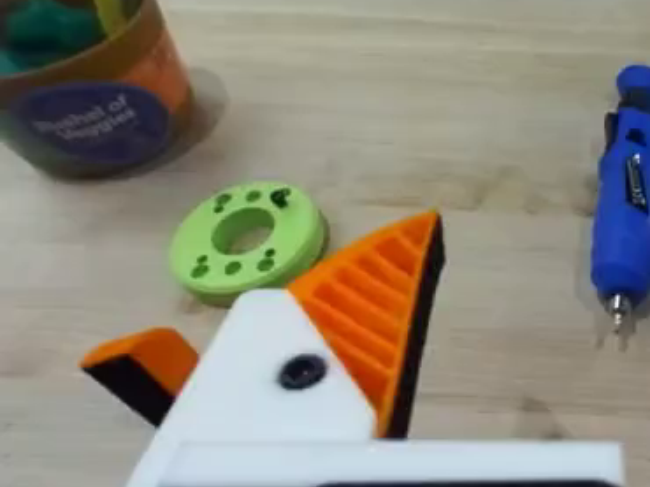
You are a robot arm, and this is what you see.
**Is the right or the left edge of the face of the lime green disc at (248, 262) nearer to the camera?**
right

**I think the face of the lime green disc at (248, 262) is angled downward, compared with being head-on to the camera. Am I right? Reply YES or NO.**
NO

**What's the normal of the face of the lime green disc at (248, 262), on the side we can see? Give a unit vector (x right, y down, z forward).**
[-0.28, -0.60, -0.74]

